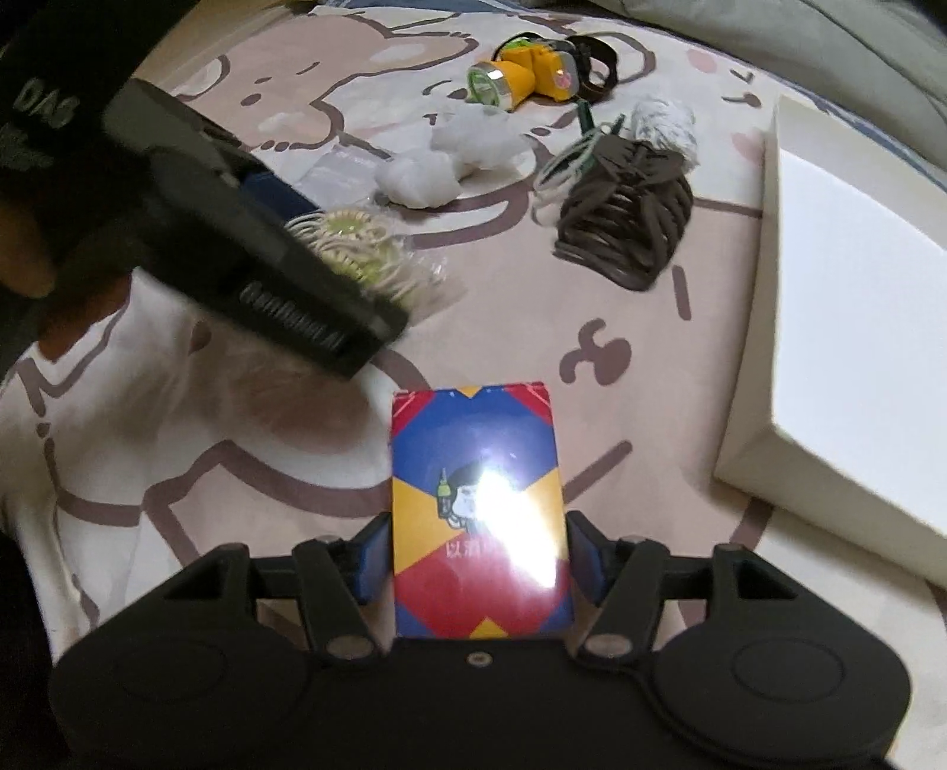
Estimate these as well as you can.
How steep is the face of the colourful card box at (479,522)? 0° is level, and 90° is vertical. 5°.
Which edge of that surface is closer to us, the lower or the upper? The lower edge.
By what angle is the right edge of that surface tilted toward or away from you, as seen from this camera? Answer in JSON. {"direction": "toward", "degrees": 1}
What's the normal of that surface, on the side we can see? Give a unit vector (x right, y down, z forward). x=-0.02, y=-0.51, z=-0.86
